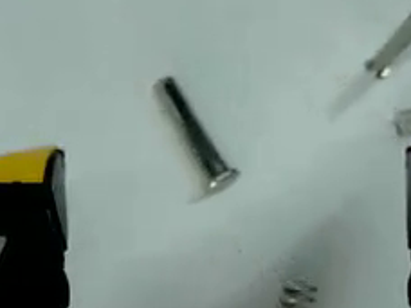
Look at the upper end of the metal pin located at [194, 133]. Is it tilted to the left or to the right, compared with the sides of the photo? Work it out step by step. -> Ends: upper [163, 78]; lower [226, 187]
Result: Left
